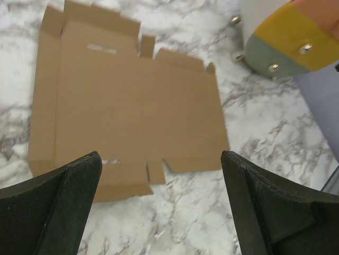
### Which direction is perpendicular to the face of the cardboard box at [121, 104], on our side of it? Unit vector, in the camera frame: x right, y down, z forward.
(0.47, -0.30, -0.83)

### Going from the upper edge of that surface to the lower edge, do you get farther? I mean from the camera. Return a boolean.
False

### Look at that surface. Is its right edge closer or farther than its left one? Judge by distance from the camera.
Farther

